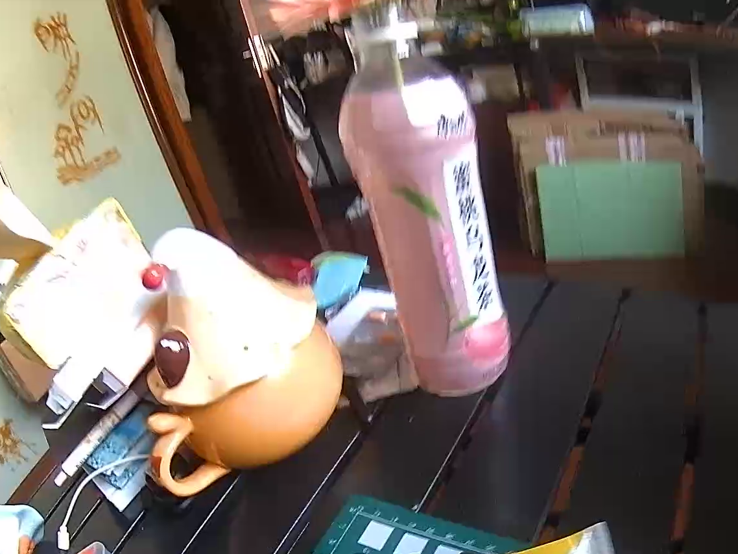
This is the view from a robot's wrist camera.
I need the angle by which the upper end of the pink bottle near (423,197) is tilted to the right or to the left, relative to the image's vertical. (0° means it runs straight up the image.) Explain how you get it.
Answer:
Ends: upper (376,7); lower (466,394)
Result: To the left by 13 deg.
